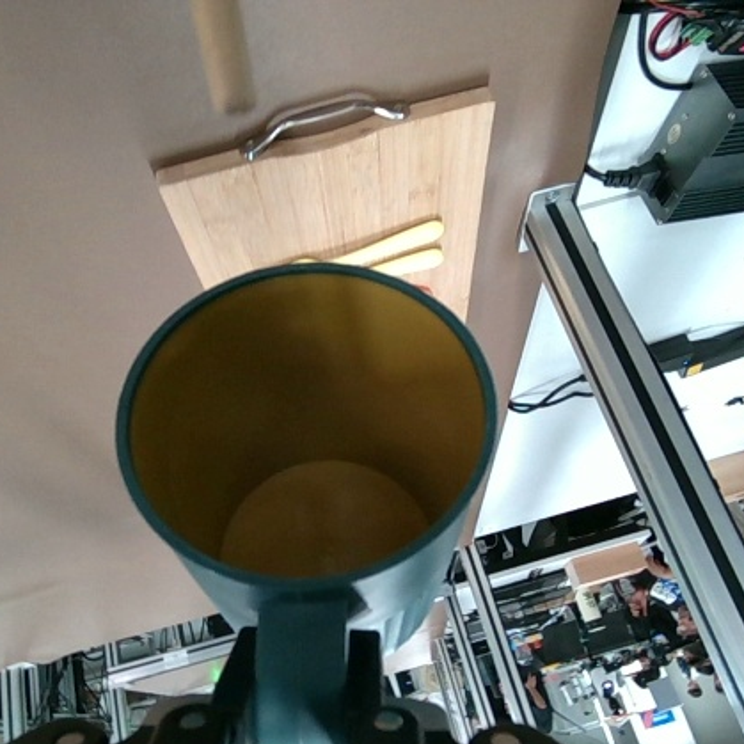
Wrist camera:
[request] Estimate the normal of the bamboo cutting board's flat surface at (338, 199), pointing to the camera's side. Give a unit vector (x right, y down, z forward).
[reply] (0.27, 0.84, -0.47)
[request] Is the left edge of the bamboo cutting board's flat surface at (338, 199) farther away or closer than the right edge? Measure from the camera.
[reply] Closer.
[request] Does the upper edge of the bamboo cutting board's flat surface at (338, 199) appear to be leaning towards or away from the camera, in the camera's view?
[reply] Towards the camera.
